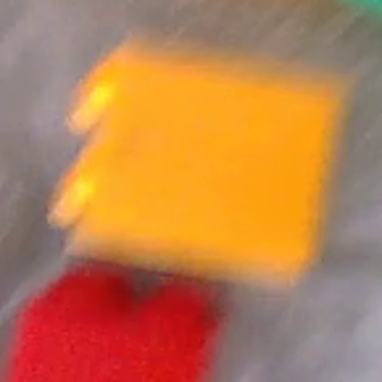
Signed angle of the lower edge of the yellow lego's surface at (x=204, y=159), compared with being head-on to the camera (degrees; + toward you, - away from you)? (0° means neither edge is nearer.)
2

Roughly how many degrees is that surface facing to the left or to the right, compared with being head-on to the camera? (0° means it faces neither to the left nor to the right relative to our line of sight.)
to the left by 5 degrees

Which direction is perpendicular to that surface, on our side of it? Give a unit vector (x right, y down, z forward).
x=-0.10, y=0.00, z=-1.00

